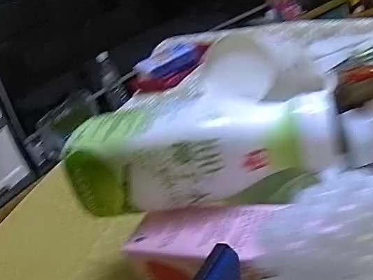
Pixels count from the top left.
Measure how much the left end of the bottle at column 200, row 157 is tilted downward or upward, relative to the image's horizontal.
Down by 7 degrees
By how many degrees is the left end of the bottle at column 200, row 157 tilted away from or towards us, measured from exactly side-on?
Away by 13 degrees
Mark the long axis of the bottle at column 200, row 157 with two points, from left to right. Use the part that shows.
column 64, row 174 and column 339, row 141
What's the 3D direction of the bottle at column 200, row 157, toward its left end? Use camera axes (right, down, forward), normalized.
(-0.97, 0.12, 0.23)
